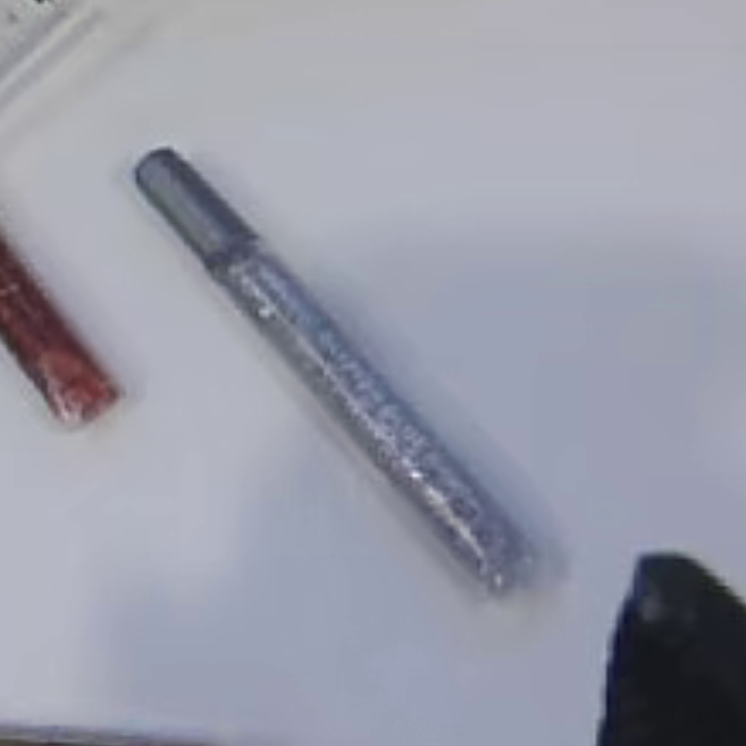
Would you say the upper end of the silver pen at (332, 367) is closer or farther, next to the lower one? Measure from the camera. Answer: Farther
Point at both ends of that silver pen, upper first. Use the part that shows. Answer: (147, 155) and (523, 585)
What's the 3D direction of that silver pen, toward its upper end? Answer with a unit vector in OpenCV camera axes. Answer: x=-0.63, y=-0.71, z=0.31
